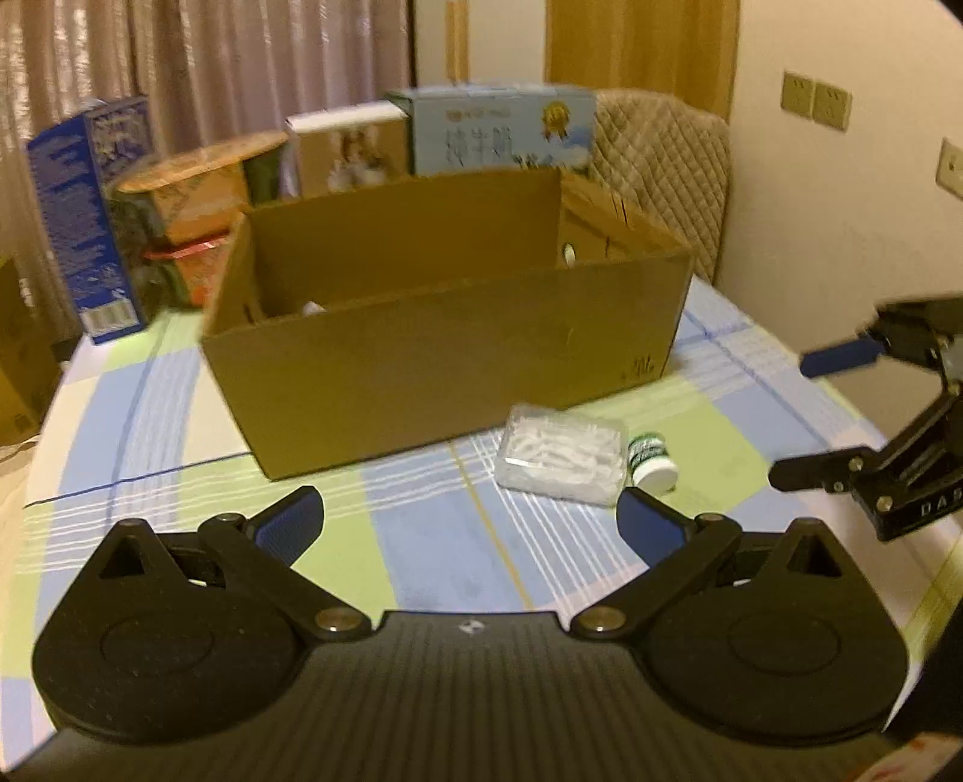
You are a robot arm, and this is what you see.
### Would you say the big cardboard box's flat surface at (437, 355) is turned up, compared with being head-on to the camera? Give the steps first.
Normal (right, down, forward): (0.34, 0.66, -0.67)
Result: no

